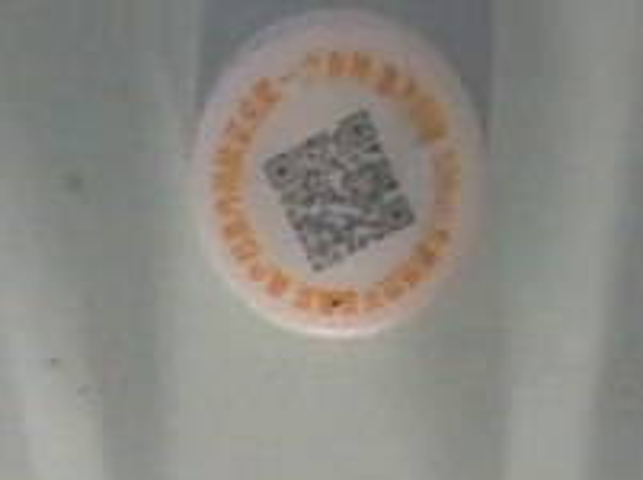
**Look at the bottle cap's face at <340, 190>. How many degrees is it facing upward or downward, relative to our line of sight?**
Downward by 4 degrees.

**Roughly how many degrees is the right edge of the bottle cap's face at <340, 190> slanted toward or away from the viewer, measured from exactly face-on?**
Toward the viewer by 2 degrees.

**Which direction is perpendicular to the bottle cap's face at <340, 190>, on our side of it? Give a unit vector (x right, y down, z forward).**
x=-0.05, y=0.10, z=-0.99

